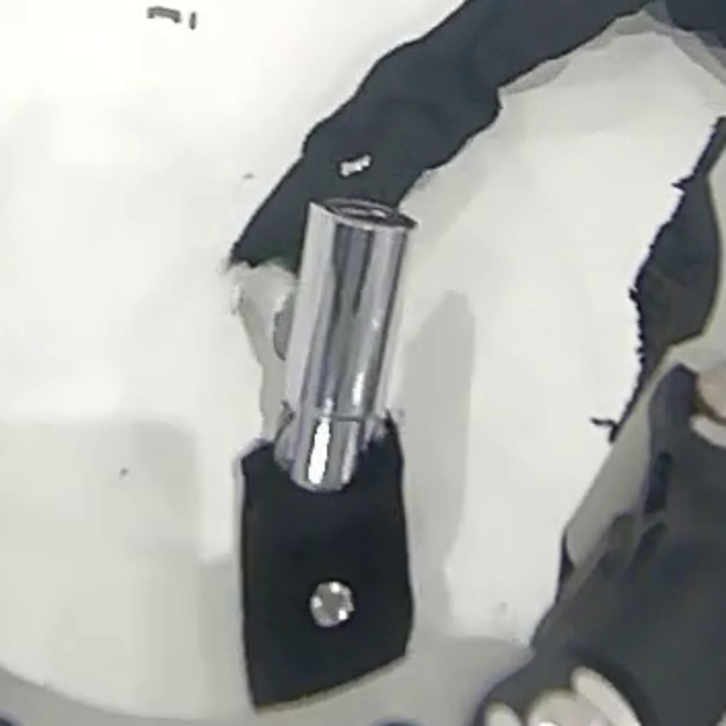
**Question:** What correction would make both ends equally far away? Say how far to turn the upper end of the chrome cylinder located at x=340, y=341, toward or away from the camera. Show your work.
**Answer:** Ends: upper x=364, y=200; lower x=313, y=490
Axis, lower to upper (right, down, forward): (0.18, -0.90, -0.39)
Result: Turn it 23 degrees away from the camera

